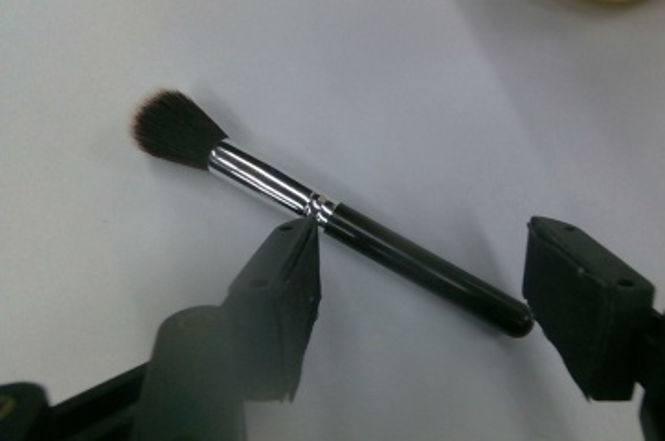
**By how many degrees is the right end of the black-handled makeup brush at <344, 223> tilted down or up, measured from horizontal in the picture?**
28 deg down

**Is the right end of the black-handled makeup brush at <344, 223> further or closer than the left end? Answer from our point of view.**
Closer

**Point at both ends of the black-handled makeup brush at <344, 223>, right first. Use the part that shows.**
<532, 325> and <137, 111>

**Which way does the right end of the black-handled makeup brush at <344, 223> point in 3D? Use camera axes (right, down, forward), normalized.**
x=0.86, y=0.47, z=-0.19

